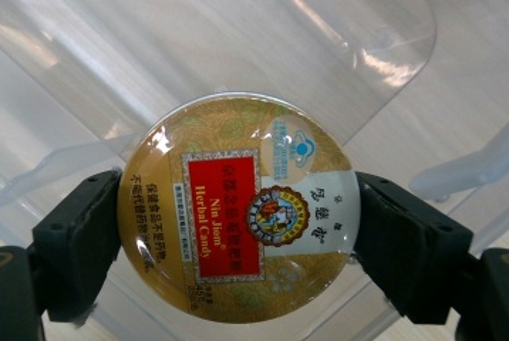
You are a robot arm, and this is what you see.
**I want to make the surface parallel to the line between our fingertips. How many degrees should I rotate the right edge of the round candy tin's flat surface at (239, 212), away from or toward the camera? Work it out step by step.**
Normal (right, down, forward): [0.11, 0.13, -0.99]
Line between the fingertips: [0.99, 0.01, 0.16]
Result: turn it 3 degrees away from the camera

